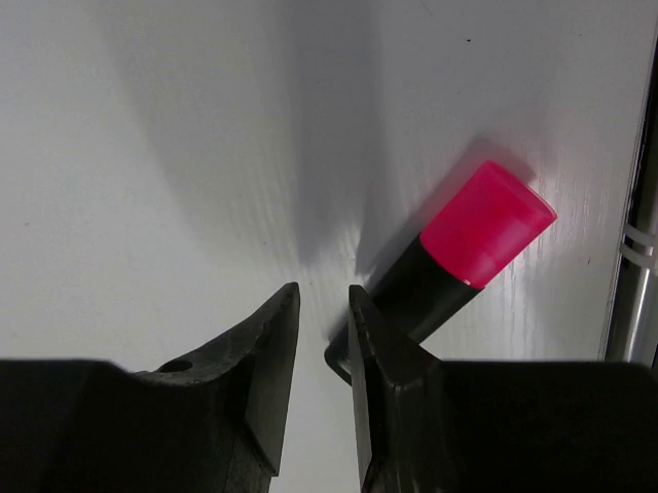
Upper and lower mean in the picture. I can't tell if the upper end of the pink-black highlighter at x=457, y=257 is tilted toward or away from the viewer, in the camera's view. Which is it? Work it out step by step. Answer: Ends: upper x=527, y=186; lower x=391, y=323
Axis, lower to upper (right, down, forward): [0.48, -0.67, -0.56]
Result: toward
